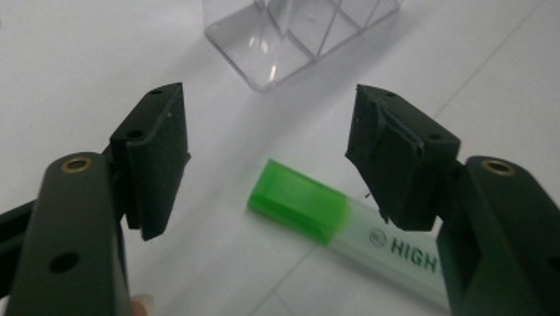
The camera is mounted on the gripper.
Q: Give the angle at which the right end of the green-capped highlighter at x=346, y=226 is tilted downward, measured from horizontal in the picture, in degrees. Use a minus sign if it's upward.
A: 29
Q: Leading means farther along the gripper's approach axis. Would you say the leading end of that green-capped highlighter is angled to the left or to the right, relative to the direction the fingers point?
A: left
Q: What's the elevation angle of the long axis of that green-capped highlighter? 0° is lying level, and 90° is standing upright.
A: 0 deg
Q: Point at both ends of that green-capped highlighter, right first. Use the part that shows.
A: x=457, y=287 and x=258, y=178
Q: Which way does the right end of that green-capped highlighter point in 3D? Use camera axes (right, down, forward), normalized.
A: x=0.88, y=0.47, z=-0.05
